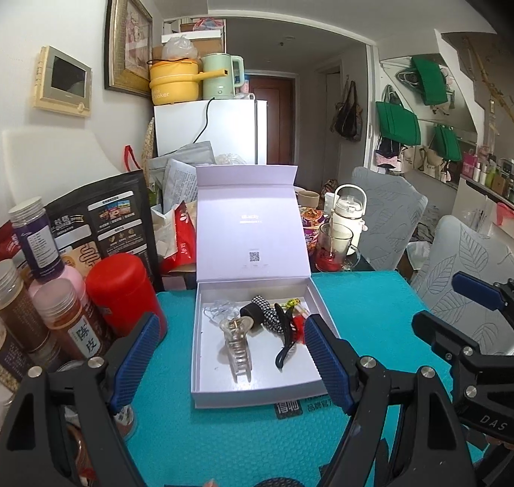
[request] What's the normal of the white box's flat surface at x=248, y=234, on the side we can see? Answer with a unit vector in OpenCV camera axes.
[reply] [0.13, -0.40, -0.91]
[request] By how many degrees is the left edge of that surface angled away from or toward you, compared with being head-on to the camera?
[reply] 6° toward me
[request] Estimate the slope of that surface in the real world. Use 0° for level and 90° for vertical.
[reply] 35°
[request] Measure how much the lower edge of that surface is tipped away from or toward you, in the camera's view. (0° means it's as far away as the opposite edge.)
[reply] 26° toward me
